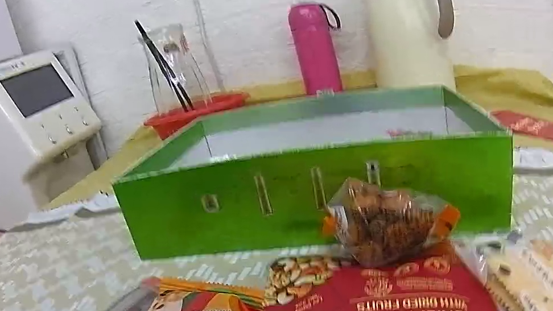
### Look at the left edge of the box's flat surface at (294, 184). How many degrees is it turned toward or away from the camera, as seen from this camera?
away from the camera by 8°

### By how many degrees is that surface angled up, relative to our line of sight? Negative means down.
-22

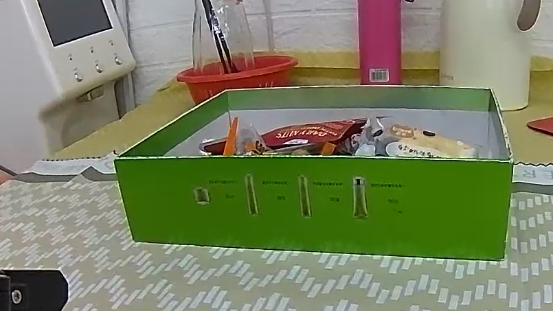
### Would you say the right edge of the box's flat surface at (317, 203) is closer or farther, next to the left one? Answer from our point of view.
closer

